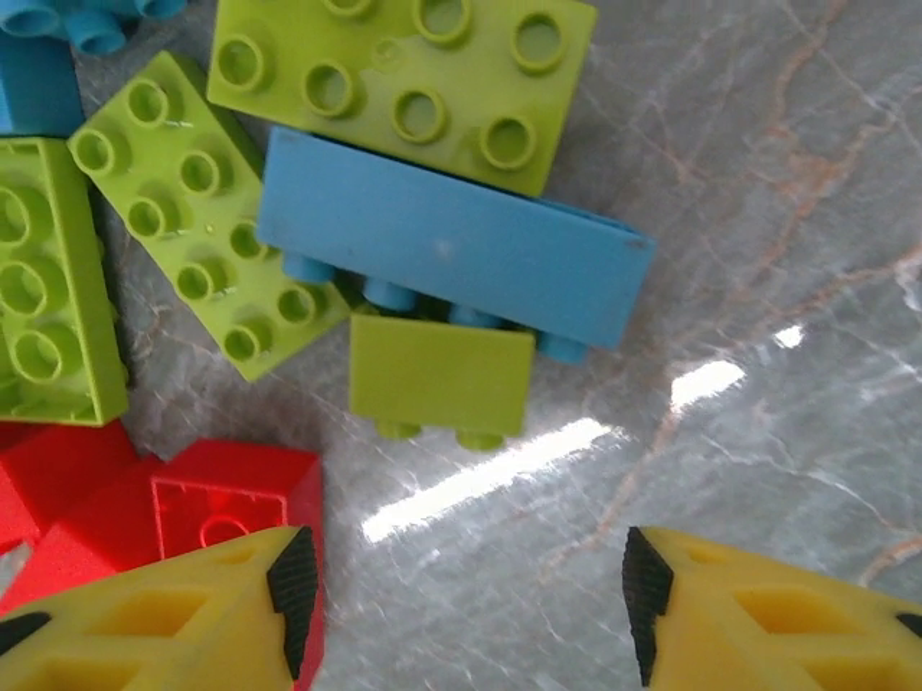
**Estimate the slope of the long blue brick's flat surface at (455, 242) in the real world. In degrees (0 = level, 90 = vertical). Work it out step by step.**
Normal (right, down, forward): (-0.15, 0.31, -0.94)
Up: (-0.14, 0.29, -0.95)
Result: 1°

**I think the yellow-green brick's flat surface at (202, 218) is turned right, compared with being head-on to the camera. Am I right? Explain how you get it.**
Normal (right, down, forward): (-0.14, 0.30, -0.95)
Result: no

